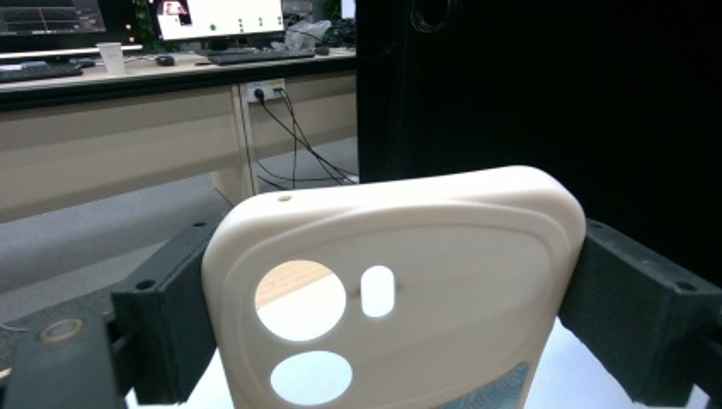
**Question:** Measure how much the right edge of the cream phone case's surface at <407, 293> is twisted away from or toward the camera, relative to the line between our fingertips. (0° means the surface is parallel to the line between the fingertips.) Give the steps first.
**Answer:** Normal (right, down, forward): (0.13, 0.35, -0.93)
Line between the fingertips: (1.00, 0.00, 0.00)
Result: Away by 7 degrees

